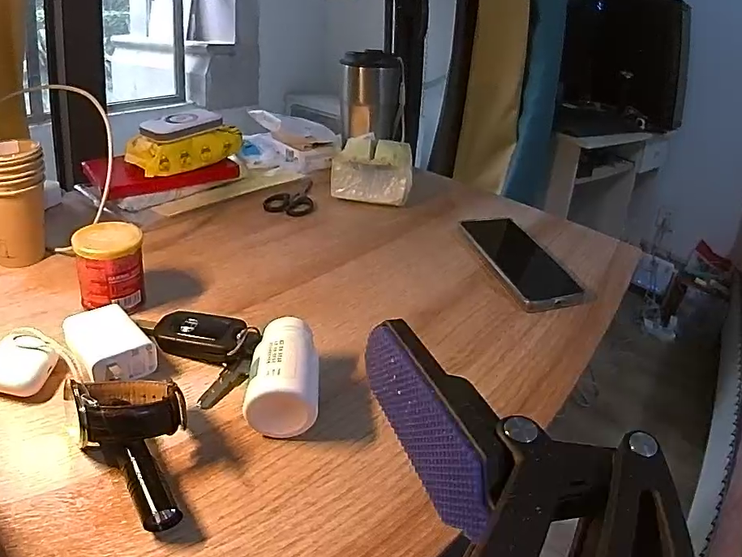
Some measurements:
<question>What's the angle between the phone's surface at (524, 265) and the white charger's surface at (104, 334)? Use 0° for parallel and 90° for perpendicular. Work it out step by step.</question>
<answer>Normal (right, down, forward): (0.11, -0.85, -0.52)
Other normal: (0.11, -0.83, -0.54)
Result: 1°</answer>
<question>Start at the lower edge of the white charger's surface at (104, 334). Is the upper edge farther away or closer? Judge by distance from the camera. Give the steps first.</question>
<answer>Normal (right, down, forward): (0.11, -0.83, -0.54)
Result: farther away</answer>
